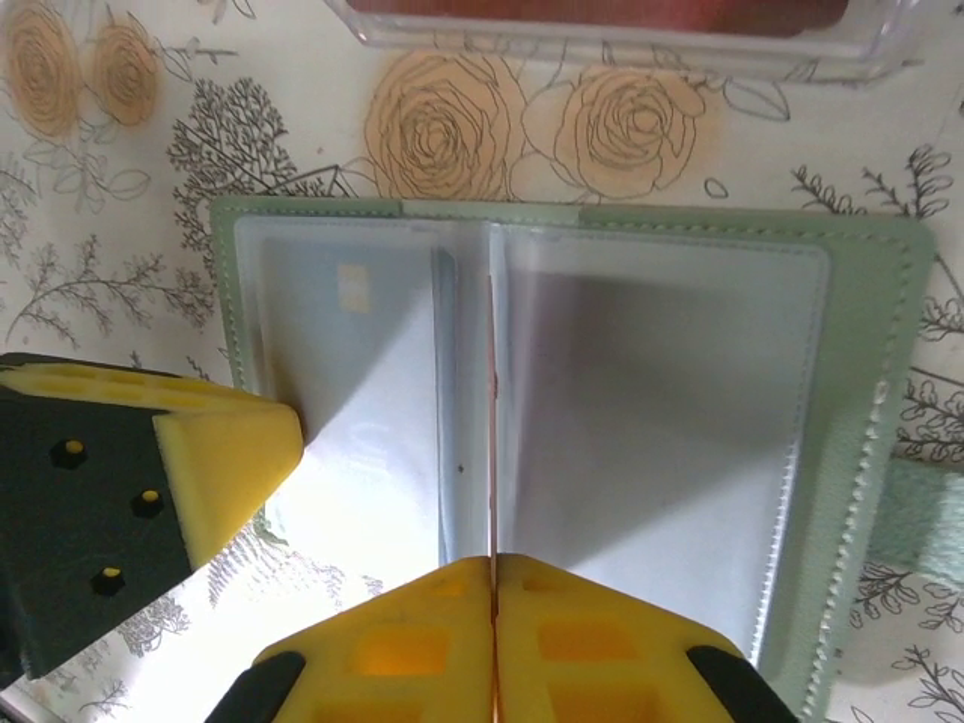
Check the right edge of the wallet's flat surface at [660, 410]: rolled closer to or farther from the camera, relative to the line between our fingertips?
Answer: Closer to the camera
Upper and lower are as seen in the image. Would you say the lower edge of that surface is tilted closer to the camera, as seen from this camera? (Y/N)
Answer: N
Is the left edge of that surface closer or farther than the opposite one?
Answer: Farther
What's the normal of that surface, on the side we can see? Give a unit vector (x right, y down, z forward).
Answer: x=-0.41, y=0.25, z=-0.87
